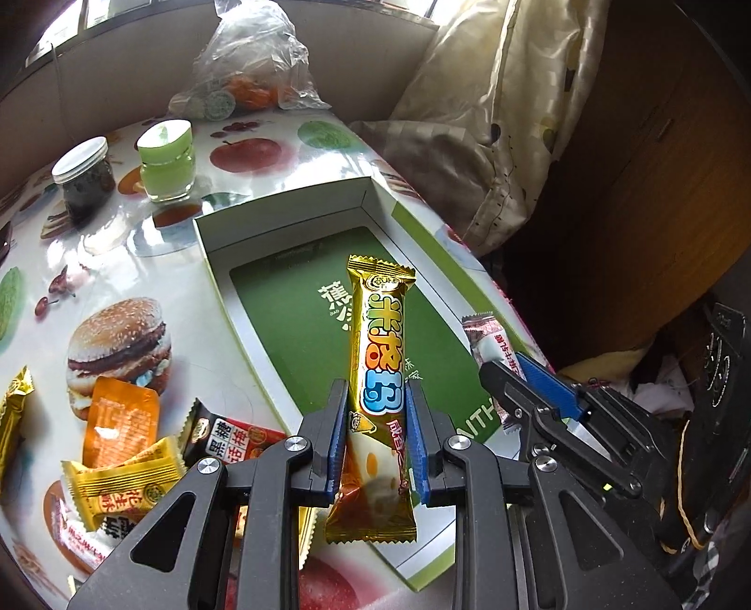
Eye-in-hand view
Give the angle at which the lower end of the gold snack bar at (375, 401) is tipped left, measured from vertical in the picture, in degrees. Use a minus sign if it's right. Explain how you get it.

Ends: lower (373, 544); upper (376, 255)
Result: 1

